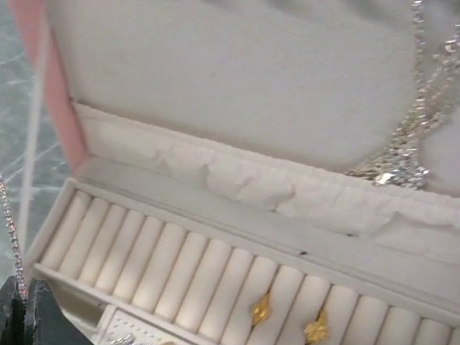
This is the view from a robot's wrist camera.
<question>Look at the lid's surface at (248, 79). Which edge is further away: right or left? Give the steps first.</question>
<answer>Normal (right, down, forward): x=-0.33, y=0.75, z=-0.58
Result: left</answer>
